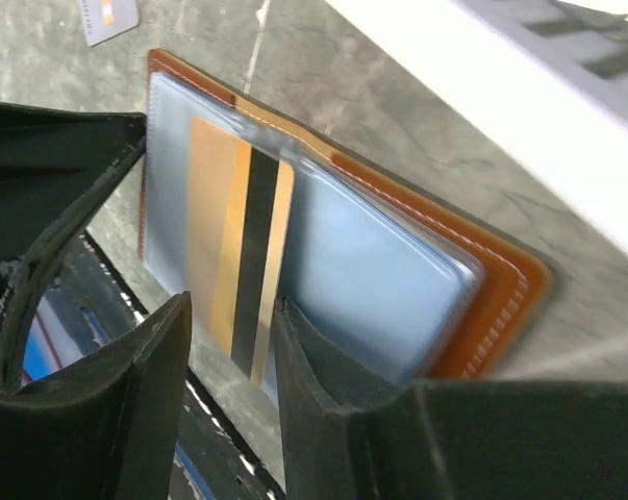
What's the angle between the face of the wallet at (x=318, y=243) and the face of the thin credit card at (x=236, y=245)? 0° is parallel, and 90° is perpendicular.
3 degrees
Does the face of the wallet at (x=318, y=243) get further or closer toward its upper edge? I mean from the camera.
closer
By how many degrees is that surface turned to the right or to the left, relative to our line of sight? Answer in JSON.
{"direction": "left", "degrees": 41}
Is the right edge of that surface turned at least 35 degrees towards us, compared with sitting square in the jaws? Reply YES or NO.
YES
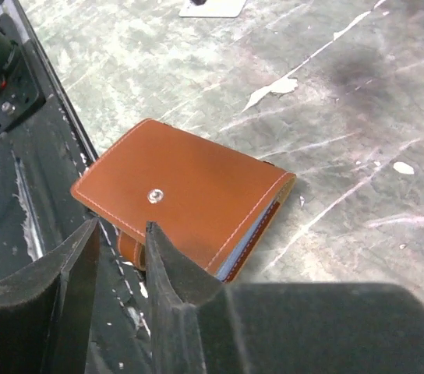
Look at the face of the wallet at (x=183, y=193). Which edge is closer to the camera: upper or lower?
the lower edge
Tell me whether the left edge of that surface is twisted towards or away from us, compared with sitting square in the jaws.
away
